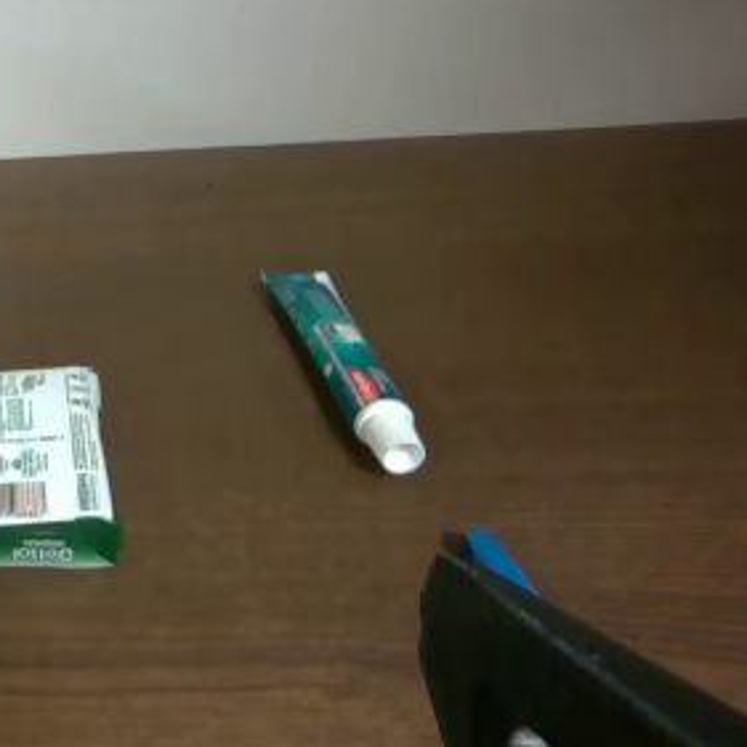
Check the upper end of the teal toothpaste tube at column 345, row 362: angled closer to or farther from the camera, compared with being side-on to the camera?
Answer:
Farther from the camera
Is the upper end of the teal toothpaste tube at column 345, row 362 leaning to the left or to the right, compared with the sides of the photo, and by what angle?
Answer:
32° to the left
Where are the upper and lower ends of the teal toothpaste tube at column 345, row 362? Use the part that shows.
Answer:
column 281, row 262 and column 413, row 470
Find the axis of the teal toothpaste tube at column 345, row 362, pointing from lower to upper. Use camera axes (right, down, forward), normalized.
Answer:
(-0.34, -0.56, 0.75)
